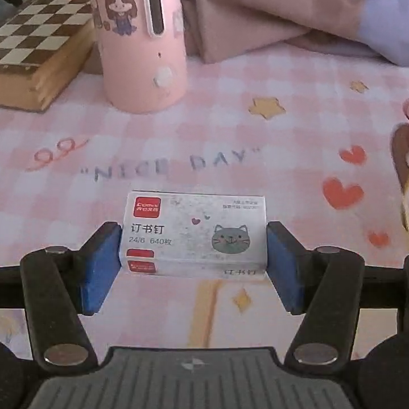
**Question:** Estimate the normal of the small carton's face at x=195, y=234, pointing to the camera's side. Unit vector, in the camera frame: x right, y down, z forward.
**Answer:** x=-0.05, y=-0.58, z=-0.81

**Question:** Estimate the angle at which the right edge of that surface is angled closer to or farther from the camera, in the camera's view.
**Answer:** Closer by 4°.

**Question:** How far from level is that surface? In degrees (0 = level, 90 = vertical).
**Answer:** 4°.

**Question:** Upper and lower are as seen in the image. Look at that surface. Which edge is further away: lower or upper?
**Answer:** Upper.

